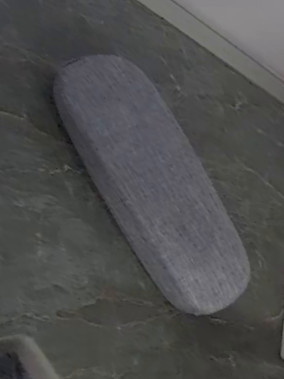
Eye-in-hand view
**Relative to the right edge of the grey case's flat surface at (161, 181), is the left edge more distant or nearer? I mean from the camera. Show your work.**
Normal (right, down, forward): x=0.39, y=-0.24, z=-0.89
Result: nearer

